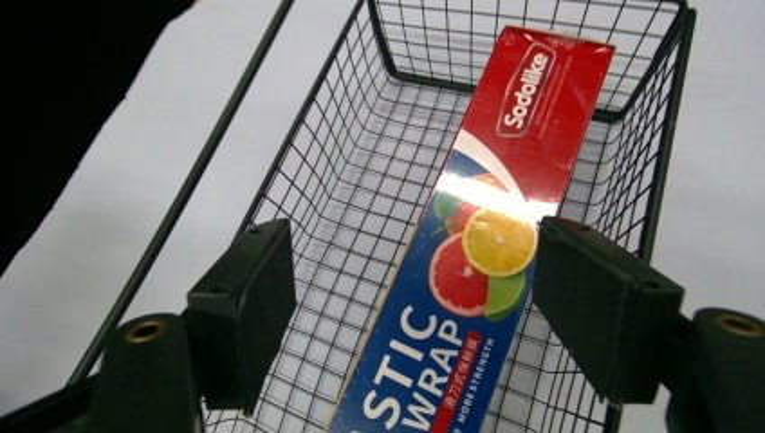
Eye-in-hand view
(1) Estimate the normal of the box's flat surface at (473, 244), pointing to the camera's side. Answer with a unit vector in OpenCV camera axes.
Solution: x=-0.20, y=-0.33, z=-0.92
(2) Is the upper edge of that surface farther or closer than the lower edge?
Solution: Farther
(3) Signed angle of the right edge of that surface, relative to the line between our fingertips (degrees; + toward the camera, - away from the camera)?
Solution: 12
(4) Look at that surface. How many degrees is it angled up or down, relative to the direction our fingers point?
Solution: 37° up
